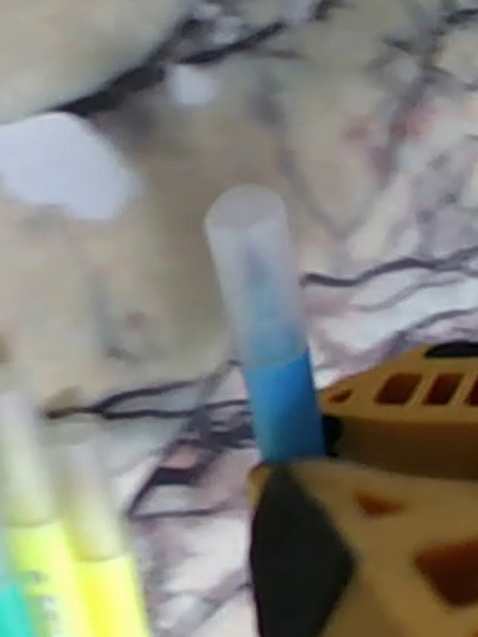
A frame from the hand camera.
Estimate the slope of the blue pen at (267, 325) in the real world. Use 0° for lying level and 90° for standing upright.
2 degrees
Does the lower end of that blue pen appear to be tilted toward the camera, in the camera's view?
no
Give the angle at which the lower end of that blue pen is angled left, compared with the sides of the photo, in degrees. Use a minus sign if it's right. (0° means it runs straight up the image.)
-10
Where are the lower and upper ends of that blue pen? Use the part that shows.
(291, 463) and (239, 186)
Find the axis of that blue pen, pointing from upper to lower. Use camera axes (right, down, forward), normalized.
[0.19, 0.81, 0.55]
